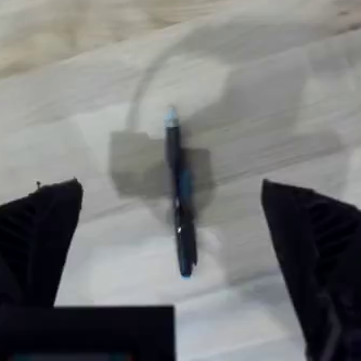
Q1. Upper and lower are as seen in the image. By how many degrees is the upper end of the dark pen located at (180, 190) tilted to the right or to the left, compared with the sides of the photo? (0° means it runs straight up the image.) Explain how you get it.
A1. Ends: upper (171, 107); lower (190, 276)
Result: left by 6°

